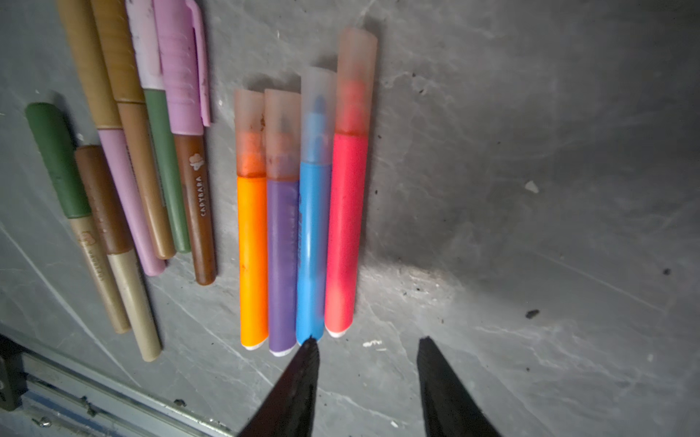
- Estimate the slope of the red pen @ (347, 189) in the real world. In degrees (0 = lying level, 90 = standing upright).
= 2 degrees
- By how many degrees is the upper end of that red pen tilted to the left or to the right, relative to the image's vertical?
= 4 degrees right
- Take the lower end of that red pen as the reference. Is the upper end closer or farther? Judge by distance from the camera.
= closer
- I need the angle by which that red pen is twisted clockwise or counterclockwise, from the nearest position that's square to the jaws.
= 5 degrees CW
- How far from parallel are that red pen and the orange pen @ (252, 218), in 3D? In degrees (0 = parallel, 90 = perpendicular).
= 1 degree
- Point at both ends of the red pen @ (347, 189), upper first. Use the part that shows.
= (359, 28) and (337, 337)
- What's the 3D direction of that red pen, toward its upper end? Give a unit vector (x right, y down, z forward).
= (0.07, -0.95, -0.30)
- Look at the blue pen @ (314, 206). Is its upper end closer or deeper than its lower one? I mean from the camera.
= closer
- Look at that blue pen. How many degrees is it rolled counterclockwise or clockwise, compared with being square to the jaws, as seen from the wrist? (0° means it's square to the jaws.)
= 6 degrees CW
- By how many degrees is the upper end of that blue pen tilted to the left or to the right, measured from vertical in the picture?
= 2 degrees right
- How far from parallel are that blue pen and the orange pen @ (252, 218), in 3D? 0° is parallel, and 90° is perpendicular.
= 2 degrees
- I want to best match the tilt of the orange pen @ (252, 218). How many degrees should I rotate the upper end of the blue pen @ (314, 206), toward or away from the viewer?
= turn it 2 degrees toward the viewer
